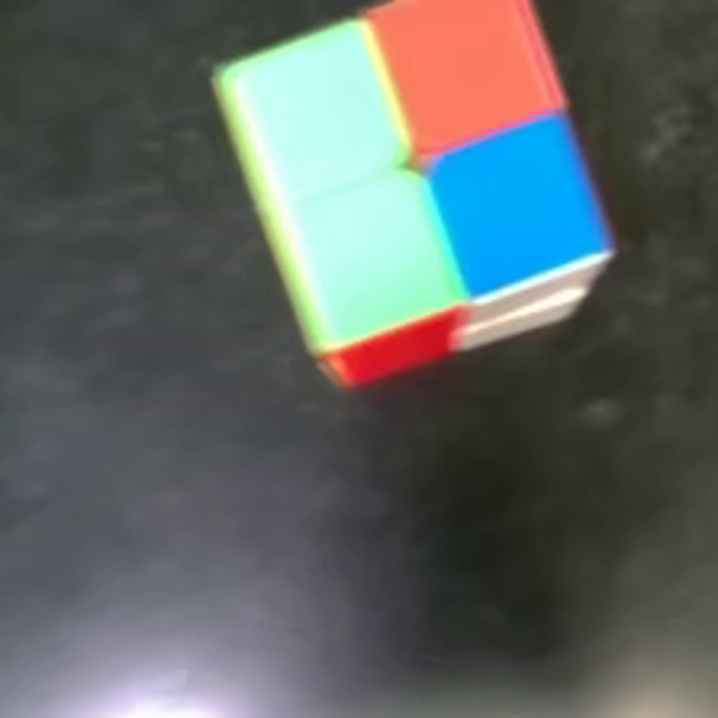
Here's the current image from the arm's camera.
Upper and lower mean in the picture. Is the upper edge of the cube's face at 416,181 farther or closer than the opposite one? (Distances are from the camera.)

Farther

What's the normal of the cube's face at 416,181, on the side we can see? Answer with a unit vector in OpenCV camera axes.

[-0.07, -0.15, -0.99]

